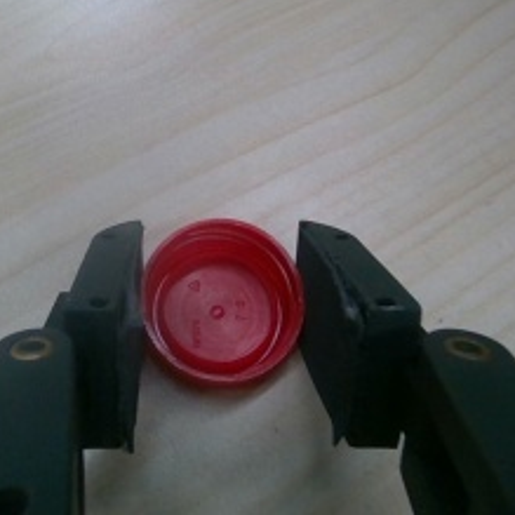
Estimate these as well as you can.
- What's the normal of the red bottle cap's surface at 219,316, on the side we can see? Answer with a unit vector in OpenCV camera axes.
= (0.16, -0.39, -0.91)
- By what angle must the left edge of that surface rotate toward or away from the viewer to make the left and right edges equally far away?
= turn it 6° away from the viewer
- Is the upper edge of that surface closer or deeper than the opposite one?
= deeper
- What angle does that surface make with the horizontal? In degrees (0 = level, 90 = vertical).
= 1°
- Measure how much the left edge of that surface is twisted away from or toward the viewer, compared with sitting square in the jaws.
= 0°
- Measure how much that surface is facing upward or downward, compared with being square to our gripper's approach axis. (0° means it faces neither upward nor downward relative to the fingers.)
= 44° up
